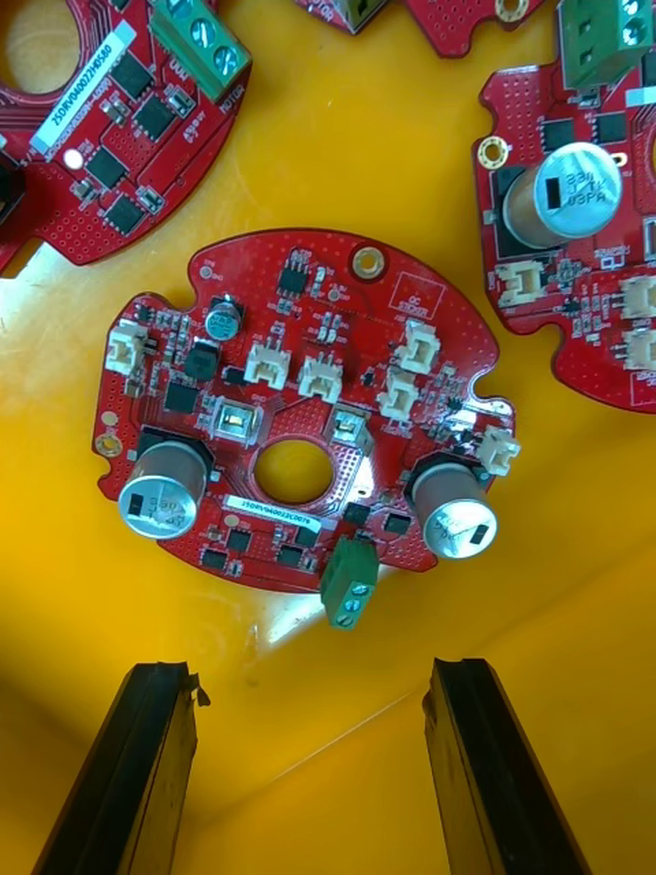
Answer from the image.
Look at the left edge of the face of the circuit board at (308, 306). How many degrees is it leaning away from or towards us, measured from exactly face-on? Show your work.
Normal (right, down, forward): (0.04, 0.48, -0.88)
Result: 0°.
